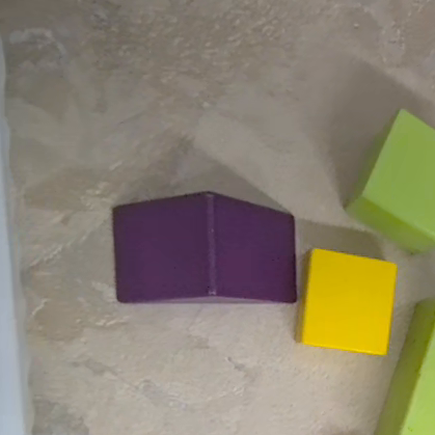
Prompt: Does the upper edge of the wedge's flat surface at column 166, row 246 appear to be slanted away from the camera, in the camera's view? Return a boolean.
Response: True

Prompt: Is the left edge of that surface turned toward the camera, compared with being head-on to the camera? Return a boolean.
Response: False

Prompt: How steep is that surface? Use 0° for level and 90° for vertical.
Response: 39°

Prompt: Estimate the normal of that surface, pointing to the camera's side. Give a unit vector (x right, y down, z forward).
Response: x=-0.60, y=-0.15, z=-0.78

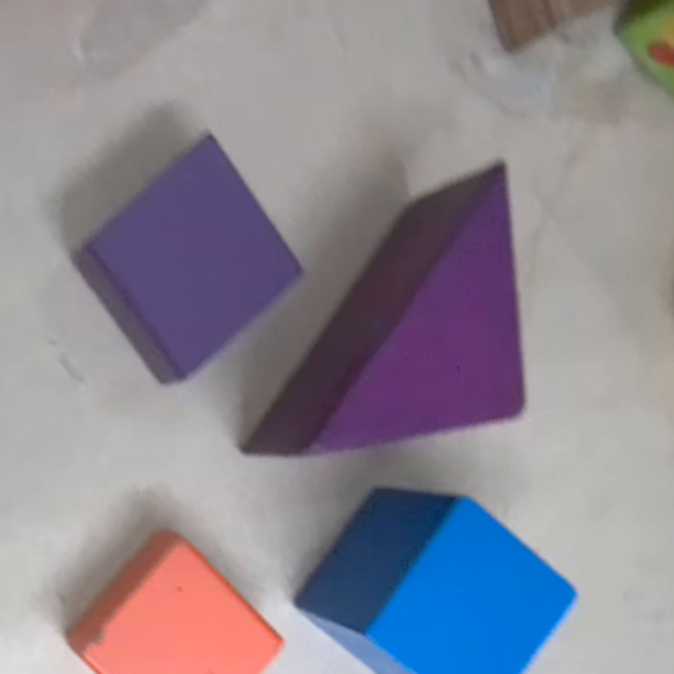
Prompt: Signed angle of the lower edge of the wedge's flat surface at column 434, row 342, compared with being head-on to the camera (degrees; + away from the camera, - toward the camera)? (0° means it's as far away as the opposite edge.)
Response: -4

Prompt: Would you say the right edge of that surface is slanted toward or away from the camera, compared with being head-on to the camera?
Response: Away

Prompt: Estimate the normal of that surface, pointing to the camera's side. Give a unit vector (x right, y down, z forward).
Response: x=0.43, y=-0.08, z=-0.90

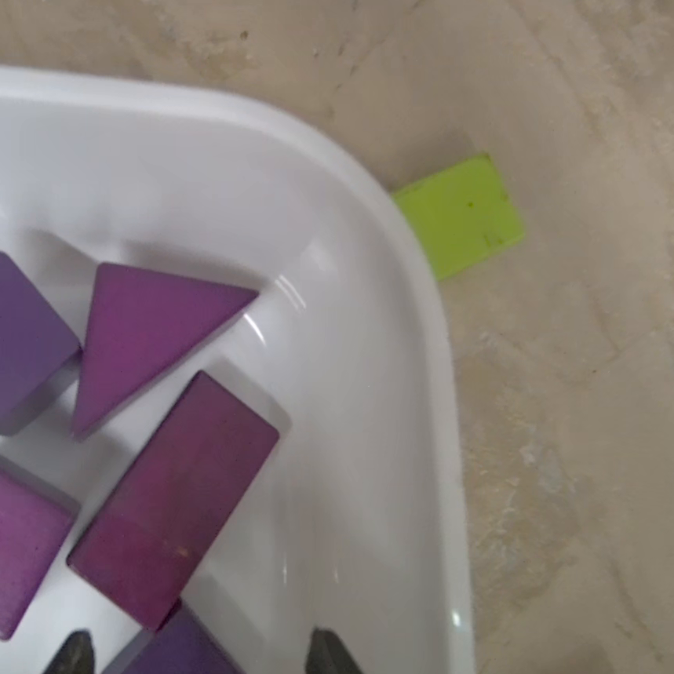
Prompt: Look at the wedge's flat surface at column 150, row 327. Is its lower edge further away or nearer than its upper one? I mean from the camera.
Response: Nearer

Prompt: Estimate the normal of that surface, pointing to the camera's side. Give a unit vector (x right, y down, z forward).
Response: x=0.36, y=-0.22, z=-0.91

